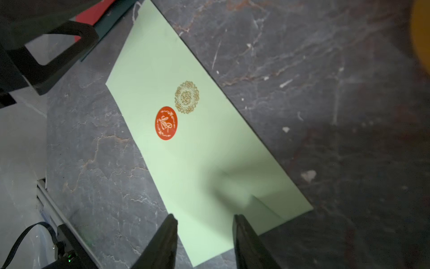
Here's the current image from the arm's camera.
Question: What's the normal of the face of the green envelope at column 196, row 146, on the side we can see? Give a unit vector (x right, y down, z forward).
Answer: (-0.49, 0.01, -0.87)

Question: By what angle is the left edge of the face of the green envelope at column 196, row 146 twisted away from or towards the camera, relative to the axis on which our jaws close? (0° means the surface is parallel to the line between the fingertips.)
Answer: Away by 32 degrees.

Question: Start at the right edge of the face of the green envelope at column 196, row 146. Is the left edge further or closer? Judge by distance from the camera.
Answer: Further.

